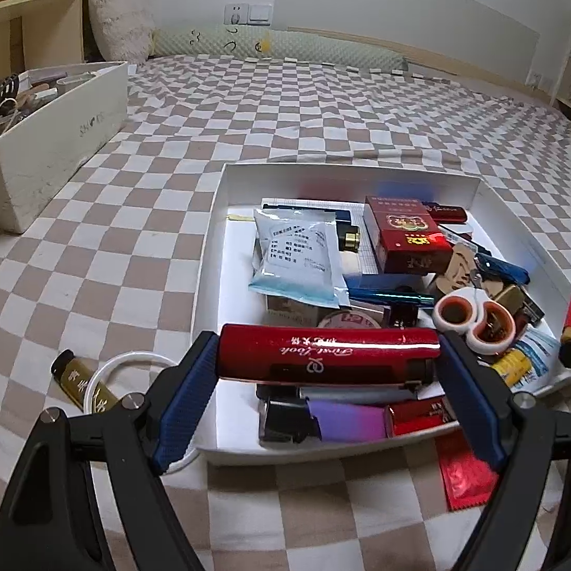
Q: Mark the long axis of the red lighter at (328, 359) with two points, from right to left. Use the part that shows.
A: (439, 355) and (216, 353)
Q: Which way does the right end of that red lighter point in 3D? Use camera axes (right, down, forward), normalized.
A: (0.99, 0.02, -0.13)
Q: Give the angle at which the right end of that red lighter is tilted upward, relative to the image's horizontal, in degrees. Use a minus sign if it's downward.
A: -1
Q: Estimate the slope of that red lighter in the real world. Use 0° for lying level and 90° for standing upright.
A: 8 degrees
